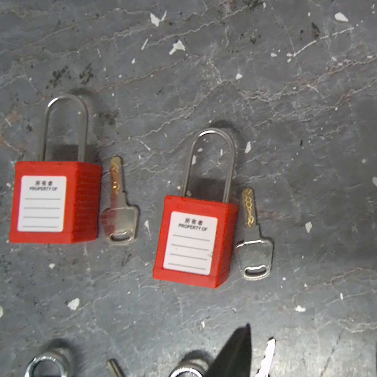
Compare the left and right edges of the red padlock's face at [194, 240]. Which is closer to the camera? right
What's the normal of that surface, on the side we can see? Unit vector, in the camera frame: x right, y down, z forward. (-0.41, -0.06, -0.91)
